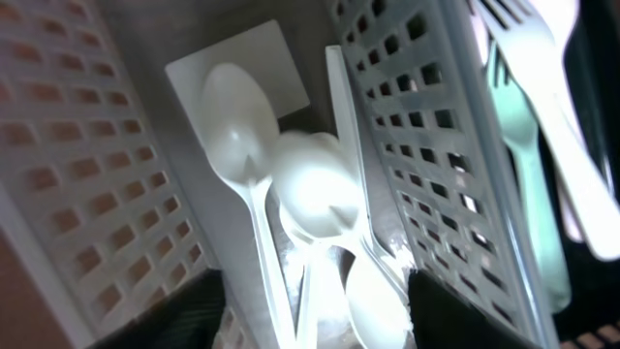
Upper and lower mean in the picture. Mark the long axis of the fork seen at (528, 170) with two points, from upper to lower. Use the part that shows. (493, 42) and (565, 312)
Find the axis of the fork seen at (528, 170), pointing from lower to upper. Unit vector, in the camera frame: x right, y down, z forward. [-0.38, -0.91, -0.18]
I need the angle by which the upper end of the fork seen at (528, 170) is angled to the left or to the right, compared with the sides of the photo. 15° left
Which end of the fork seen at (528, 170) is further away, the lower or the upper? lower
